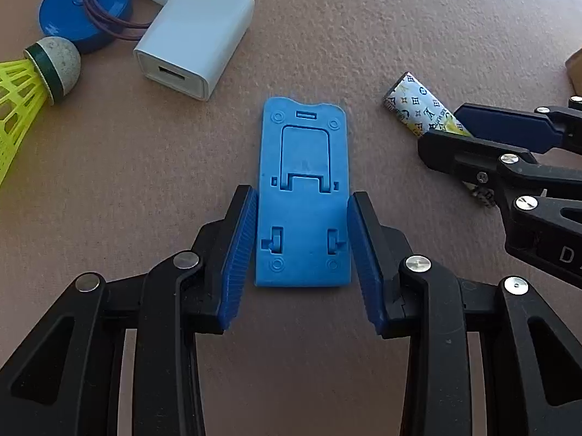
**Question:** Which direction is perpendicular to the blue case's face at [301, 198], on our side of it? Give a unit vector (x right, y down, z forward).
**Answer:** (0.13, -0.15, -0.98)

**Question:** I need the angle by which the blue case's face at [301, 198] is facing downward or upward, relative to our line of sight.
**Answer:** up by 12°

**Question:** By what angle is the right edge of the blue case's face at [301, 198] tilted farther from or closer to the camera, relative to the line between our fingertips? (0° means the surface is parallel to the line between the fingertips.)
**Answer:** farther by 9°

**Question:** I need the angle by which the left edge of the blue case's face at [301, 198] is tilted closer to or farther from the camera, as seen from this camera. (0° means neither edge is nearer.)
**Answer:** closer by 9°

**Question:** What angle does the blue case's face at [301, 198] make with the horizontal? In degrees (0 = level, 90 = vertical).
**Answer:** 5°

